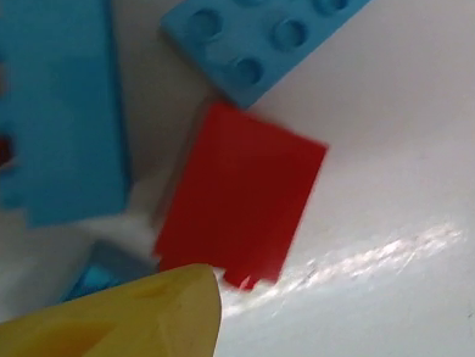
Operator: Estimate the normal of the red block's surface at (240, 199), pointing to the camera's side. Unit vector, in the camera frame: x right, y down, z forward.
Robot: x=0.14, y=0.18, z=-0.97
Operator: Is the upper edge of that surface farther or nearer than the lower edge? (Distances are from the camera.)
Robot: nearer
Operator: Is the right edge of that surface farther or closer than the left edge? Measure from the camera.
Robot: farther
